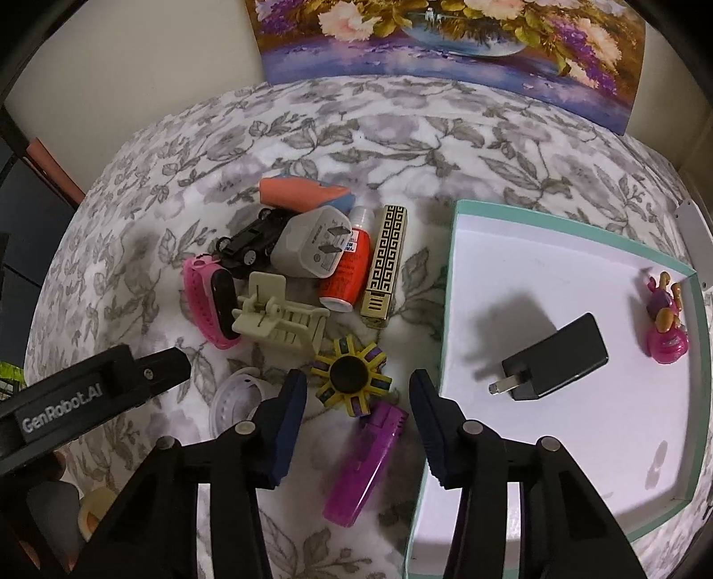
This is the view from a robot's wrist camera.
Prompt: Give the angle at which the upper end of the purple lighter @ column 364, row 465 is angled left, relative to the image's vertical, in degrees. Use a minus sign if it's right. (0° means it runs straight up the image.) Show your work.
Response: Ends: upper column 391, row 404; lower column 335, row 523
Result: -25

